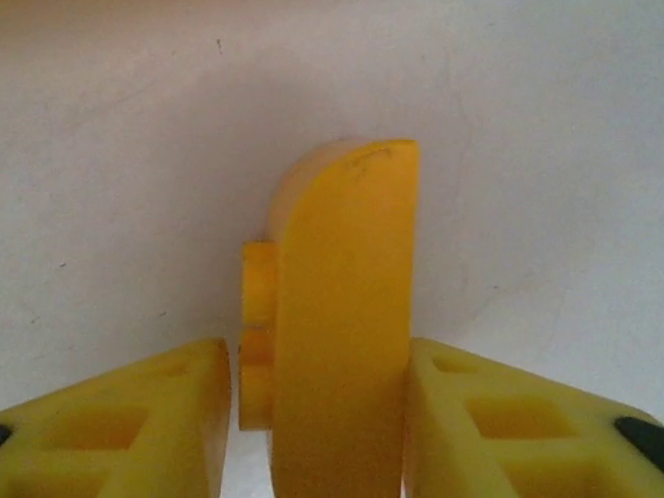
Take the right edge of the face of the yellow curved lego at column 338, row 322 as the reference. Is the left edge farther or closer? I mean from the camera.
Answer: closer
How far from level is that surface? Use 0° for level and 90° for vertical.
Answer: 1 degree
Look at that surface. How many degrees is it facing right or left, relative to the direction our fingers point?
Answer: right by 8 degrees
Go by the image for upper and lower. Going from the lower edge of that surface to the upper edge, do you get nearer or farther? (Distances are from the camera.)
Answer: nearer
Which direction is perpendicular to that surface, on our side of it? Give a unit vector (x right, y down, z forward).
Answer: x=0.18, y=0.21, z=-0.96
